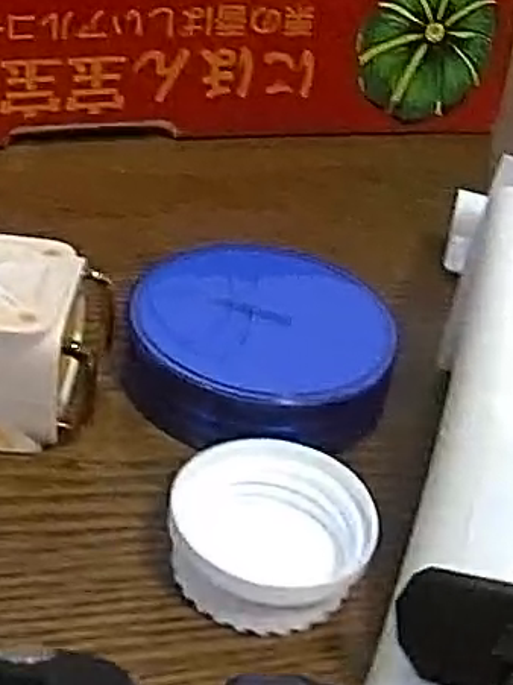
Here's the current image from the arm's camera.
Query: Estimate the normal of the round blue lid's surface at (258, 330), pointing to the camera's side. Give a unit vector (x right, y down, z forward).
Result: x=0.14, y=-0.81, z=-0.57
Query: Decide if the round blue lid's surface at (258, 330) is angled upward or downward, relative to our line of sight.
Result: Upward
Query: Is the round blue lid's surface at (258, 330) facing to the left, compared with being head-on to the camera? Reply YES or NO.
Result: NO
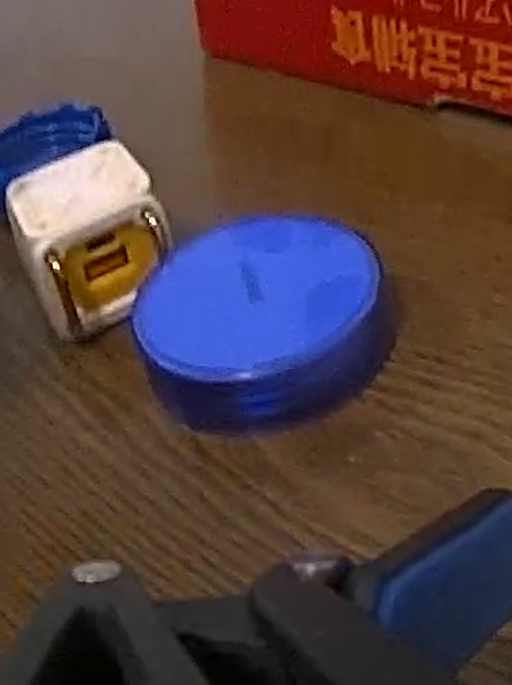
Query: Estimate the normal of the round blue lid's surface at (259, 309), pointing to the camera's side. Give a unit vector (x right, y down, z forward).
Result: x=-0.21, y=-0.77, z=-0.60
